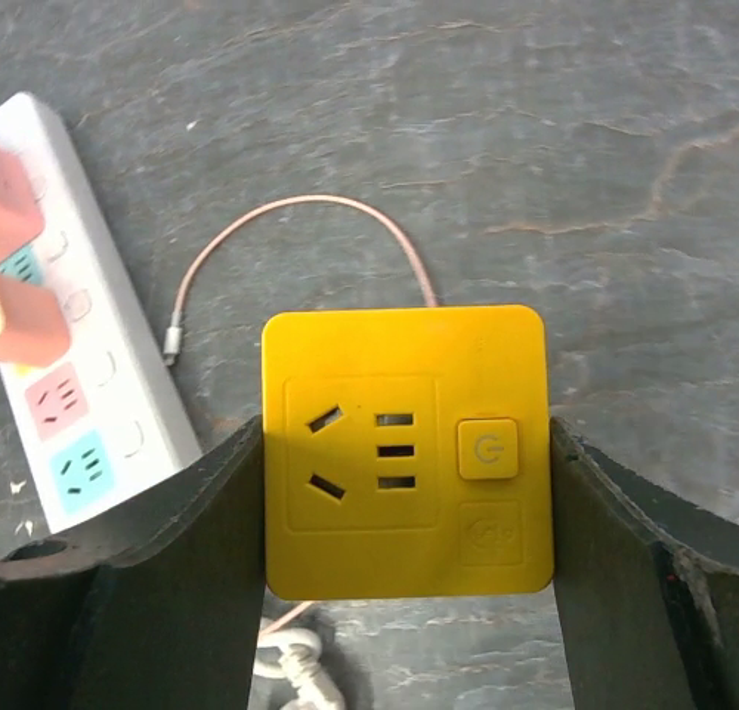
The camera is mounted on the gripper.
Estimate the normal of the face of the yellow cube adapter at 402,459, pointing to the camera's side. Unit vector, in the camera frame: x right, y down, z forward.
[-0.07, -0.05, -1.00]
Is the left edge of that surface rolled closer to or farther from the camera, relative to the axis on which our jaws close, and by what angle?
0°
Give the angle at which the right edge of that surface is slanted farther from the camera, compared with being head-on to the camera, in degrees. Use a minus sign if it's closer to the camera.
-1
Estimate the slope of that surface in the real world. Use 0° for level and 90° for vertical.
19°
